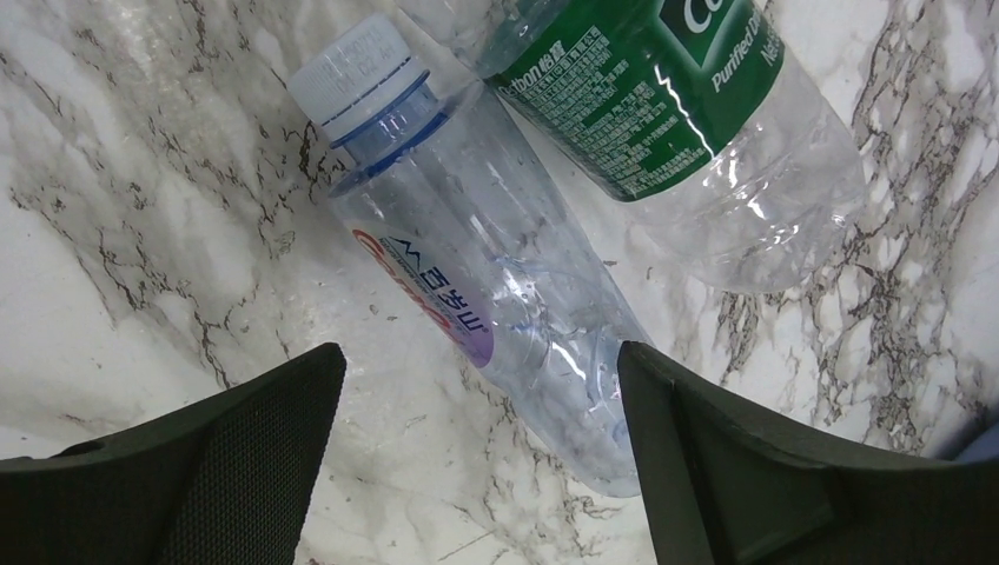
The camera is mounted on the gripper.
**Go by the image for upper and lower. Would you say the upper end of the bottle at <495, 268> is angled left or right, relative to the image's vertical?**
Left

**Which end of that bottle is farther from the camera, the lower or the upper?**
Lower

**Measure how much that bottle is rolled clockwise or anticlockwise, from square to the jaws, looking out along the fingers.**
Anticlockwise by 33 degrees

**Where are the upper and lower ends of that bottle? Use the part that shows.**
<336, 39> and <646, 487>

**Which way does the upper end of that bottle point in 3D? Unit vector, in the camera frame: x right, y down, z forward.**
[-0.52, -0.75, -0.42]

